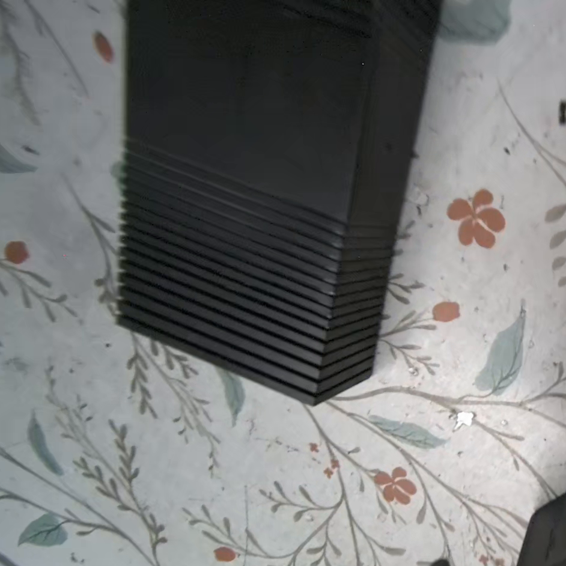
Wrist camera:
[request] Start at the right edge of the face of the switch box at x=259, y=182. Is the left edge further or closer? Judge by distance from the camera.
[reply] Further.
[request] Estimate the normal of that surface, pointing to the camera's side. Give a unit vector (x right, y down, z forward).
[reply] (-0.66, 0.12, -0.74)
